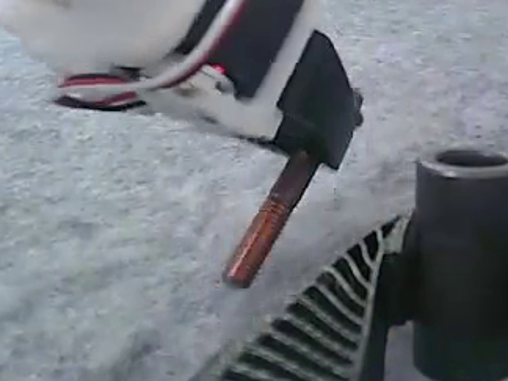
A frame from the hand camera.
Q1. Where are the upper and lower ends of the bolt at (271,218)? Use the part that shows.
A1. (307,155) and (232,285)

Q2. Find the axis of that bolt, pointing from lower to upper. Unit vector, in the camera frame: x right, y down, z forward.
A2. x=0.47, y=-0.87, z=0.11

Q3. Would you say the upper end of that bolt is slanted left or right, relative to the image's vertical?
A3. right

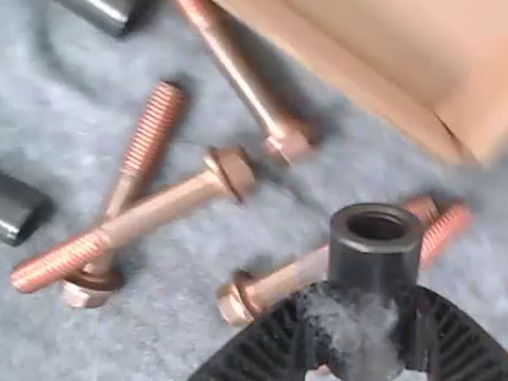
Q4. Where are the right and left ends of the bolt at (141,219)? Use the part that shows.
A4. (250,161) and (14,287)

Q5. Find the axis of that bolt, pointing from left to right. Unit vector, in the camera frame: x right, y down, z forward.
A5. x=0.86, y=-0.48, z=-0.18

